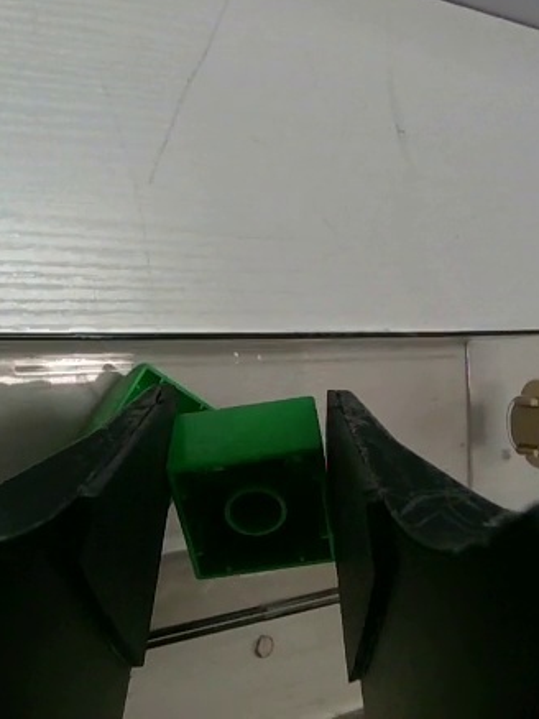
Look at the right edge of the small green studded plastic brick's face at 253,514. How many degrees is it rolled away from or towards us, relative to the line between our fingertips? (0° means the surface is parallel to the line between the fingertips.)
4 deg away from us
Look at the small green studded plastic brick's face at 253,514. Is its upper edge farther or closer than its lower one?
closer
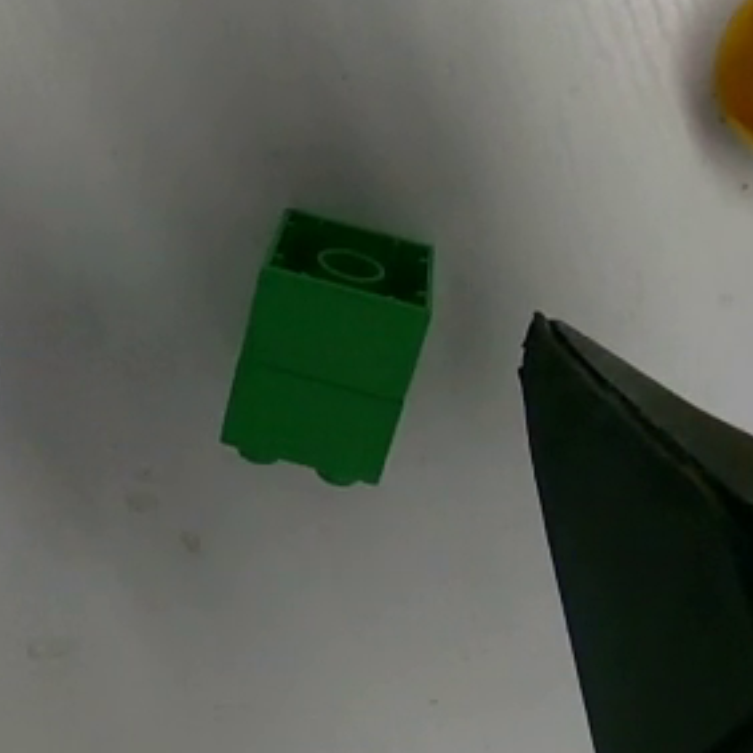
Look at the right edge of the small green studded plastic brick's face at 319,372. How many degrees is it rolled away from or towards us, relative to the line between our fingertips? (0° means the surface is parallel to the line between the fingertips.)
7 deg towards us
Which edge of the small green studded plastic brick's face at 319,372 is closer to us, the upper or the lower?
the upper edge
